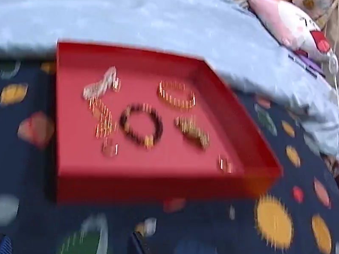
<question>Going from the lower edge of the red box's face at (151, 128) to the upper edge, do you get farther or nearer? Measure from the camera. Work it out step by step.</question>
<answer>Normal (right, down, forward): x=0.34, y=-0.73, z=-0.60
Result: farther</answer>
